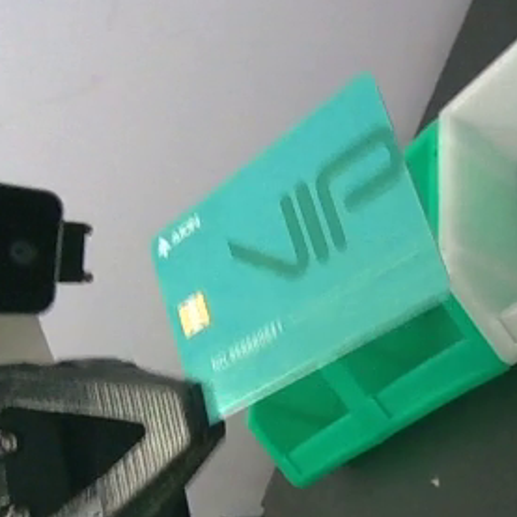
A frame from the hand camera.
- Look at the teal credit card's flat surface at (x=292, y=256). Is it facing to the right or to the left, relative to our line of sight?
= to the left
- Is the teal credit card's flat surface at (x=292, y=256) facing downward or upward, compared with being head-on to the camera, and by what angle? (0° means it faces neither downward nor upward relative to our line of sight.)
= upward by 7 degrees
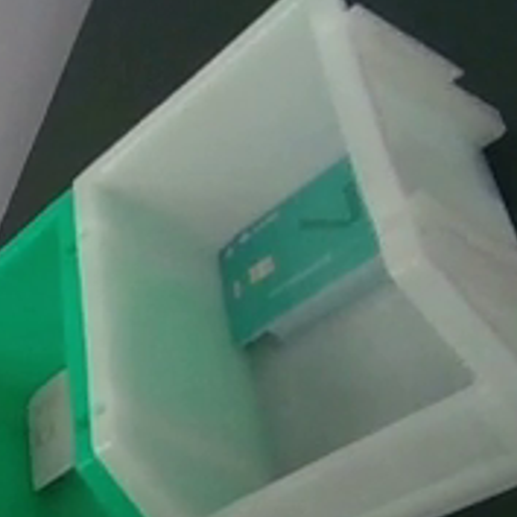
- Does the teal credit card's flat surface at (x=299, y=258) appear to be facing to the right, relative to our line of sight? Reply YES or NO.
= NO
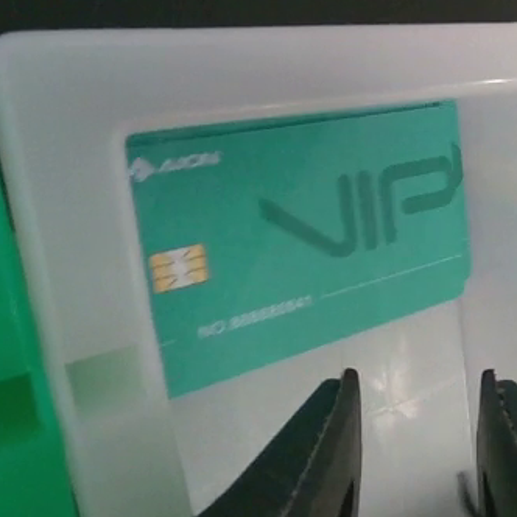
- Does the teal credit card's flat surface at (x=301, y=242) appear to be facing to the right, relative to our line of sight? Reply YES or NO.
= YES
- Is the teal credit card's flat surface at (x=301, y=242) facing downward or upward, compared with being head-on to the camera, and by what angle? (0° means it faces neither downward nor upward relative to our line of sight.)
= downward by 10 degrees
